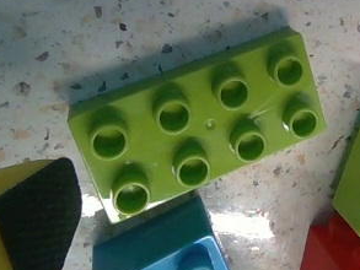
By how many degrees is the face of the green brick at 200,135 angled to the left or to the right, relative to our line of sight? 11 degrees to the right
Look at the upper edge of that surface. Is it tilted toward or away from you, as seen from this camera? toward me
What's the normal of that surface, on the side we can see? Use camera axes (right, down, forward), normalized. [0.14, 0.33, -0.93]
